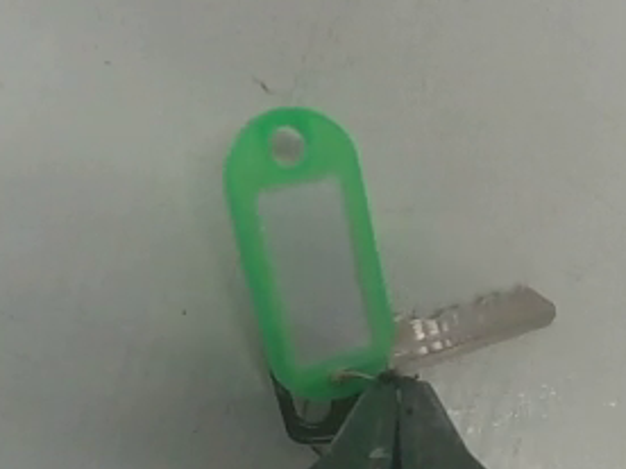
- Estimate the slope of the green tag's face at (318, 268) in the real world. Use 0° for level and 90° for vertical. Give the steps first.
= Normal (right, down, forward): [0.09, -0.21, -0.97]
Up: [0.05, -0.20, -0.98]
Result: 2 degrees
